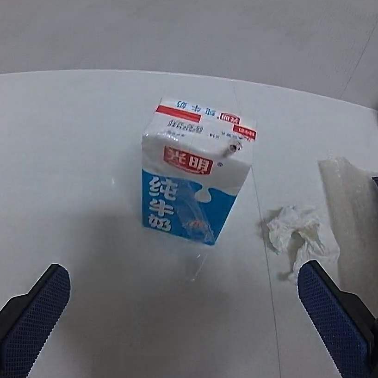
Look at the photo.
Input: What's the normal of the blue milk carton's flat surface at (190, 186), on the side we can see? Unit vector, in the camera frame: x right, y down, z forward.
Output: (-0.24, 0.76, -0.60)
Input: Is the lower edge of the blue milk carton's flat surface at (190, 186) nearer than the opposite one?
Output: no
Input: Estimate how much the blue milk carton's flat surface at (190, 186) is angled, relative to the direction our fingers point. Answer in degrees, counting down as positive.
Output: 37
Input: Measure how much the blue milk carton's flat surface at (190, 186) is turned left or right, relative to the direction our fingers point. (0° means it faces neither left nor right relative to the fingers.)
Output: left by 18 degrees
